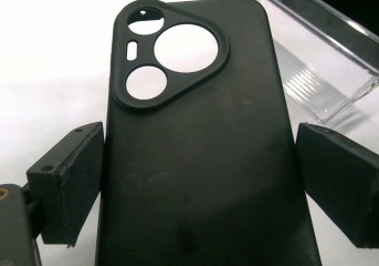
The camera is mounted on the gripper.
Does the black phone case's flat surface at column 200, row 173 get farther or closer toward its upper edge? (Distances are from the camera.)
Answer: farther
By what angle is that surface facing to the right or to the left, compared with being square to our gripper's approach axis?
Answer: left by 2°
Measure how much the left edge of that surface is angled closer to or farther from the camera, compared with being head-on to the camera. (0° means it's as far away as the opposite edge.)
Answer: closer by 4°
